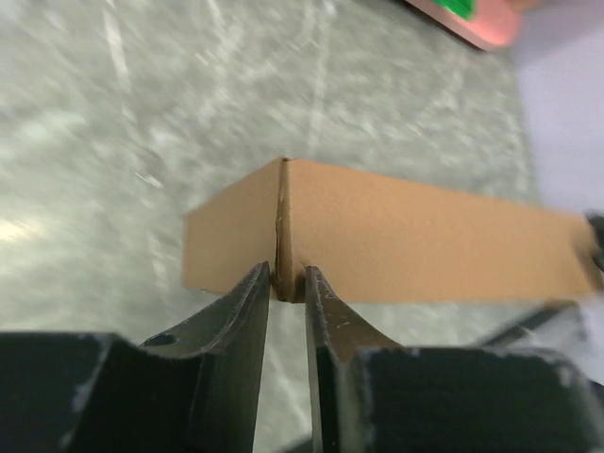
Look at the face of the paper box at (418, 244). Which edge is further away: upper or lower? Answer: Upper
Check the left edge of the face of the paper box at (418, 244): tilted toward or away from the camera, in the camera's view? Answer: Toward
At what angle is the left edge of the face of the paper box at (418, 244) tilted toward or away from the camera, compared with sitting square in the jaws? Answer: 30° toward
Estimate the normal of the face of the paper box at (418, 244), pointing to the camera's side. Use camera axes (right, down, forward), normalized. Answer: x=0.50, y=-0.19, z=-0.85
